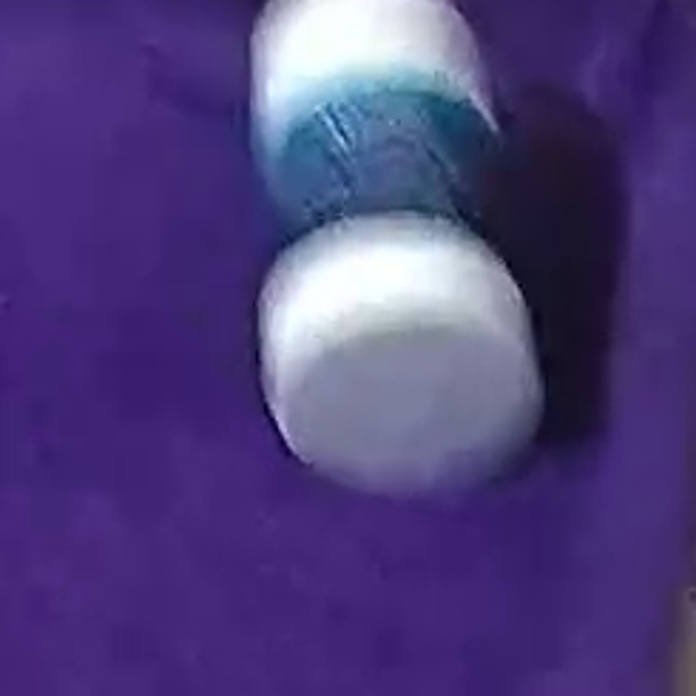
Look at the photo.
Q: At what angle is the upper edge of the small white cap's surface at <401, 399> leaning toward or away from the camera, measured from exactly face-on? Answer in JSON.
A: {"direction": "toward", "degrees": 42}
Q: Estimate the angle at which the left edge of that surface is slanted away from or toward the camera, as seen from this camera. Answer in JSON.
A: {"direction": "none", "degrees": 0}
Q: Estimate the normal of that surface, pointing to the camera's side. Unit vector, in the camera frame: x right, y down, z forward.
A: (-0.02, 0.64, -0.77)
